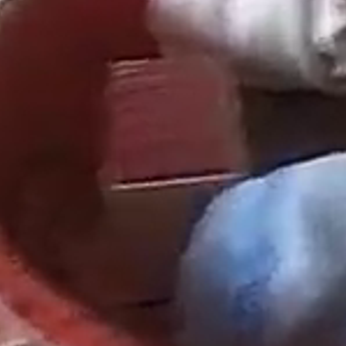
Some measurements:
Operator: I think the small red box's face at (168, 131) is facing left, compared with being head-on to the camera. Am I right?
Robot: yep
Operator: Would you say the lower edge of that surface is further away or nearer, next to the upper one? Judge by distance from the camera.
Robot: nearer
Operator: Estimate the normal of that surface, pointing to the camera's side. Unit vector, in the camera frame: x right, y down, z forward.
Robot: x=-0.11, y=-0.87, z=-0.48
